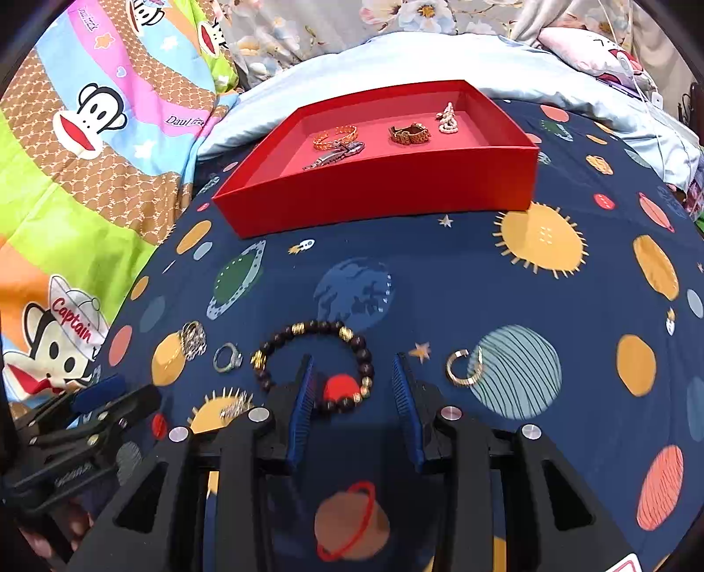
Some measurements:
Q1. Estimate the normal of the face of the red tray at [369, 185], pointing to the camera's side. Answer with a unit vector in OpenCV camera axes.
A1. x=-0.13, y=0.82, z=-0.55

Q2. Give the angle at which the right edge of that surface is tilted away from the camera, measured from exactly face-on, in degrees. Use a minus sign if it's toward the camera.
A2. -6

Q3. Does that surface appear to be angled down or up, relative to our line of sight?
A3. down

